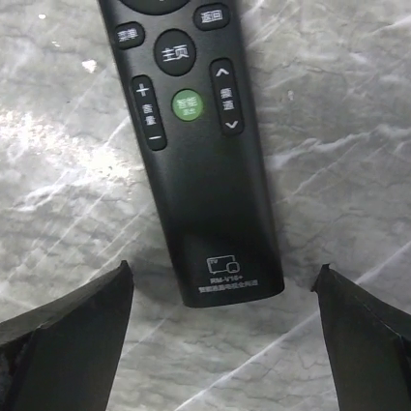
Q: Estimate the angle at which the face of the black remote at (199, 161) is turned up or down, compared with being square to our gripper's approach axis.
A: Up by 27°
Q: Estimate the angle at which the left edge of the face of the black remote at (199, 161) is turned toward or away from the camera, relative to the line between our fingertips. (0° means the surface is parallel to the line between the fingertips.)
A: Away by 2°
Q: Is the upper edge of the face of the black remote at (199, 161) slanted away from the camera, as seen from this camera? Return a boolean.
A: False
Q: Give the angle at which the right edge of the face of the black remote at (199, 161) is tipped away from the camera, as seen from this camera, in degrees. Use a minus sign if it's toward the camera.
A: -8
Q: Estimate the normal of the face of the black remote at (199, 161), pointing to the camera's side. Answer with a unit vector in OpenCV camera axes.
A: x=-0.12, y=0.34, z=-0.93
